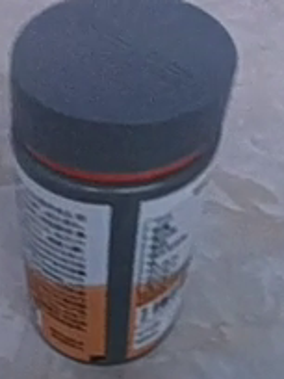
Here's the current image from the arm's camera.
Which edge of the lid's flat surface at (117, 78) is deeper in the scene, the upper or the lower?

upper

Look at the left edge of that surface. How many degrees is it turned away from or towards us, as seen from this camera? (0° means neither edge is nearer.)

5° towards

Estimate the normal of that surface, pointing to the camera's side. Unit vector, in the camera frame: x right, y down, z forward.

x=0.08, y=-0.63, z=-0.77

